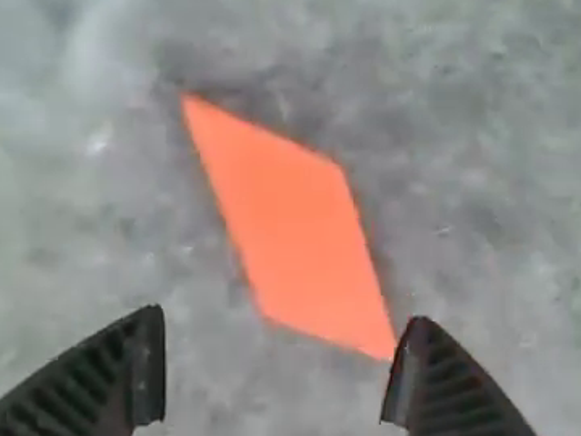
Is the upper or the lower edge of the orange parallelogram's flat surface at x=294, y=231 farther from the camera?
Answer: Lower.
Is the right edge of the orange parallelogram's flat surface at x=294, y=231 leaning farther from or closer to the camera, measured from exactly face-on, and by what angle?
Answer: 13 deg farther.
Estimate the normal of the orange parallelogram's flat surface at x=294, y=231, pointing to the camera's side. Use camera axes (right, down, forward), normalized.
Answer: [0.21, 0.33, -0.92]
